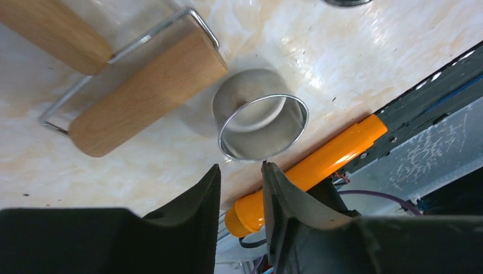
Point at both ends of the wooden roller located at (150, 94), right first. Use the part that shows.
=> (215, 47) and (78, 147)
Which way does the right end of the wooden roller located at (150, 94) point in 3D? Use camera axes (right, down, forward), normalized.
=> (0.83, -0.52, -0.20)
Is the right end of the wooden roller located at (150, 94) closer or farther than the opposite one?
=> closer
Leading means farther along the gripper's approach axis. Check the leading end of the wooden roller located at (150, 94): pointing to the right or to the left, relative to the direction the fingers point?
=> right
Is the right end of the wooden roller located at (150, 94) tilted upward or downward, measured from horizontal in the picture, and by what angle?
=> 36 degrees up
